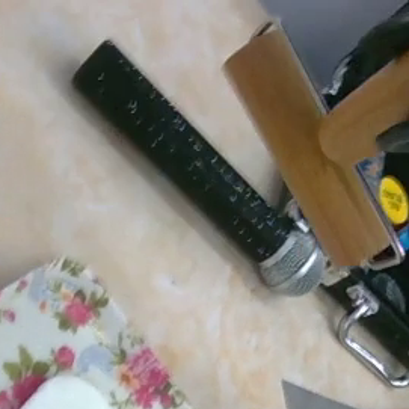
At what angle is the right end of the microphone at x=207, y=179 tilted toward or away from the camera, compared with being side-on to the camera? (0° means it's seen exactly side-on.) 11° away from the camera
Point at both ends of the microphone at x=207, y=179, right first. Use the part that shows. x=316, y=287 and x=85, y=60
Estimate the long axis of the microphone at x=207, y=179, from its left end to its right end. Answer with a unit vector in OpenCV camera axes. (0.72, 0.67, 0.19)
